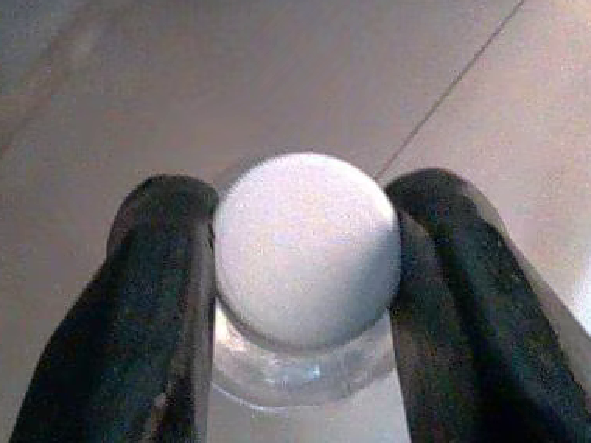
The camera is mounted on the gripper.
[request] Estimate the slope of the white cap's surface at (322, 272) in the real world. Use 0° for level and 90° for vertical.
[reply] 21 degrees.
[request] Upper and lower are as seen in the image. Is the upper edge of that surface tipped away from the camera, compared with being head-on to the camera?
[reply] No.
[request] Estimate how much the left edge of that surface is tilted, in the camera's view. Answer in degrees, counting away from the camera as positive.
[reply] -16
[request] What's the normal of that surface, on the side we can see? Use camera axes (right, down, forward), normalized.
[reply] x=0.23, y=0.26, z=-0.94
